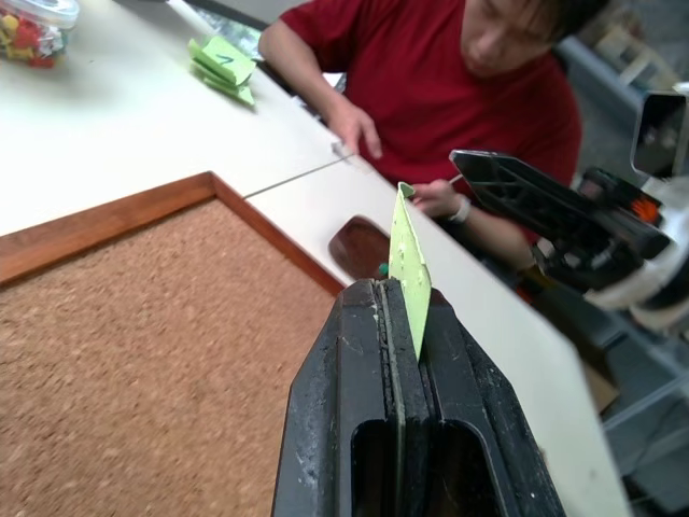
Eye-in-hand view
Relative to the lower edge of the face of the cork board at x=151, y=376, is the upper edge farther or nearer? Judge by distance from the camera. farther
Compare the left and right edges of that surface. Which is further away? right
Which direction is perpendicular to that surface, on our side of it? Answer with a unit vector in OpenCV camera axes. (0.60, -0.66, -0.46)
